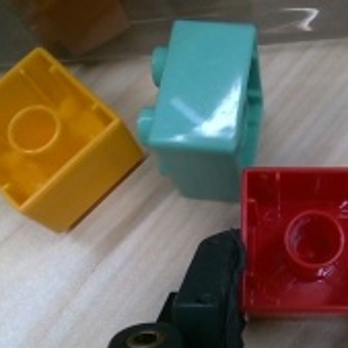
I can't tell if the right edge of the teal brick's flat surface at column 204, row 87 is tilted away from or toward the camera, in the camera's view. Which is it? Toward the camera.
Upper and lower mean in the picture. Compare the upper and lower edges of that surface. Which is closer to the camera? The lower edge.
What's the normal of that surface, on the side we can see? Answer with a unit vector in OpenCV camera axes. [-0.23, -0.40, -0.89]
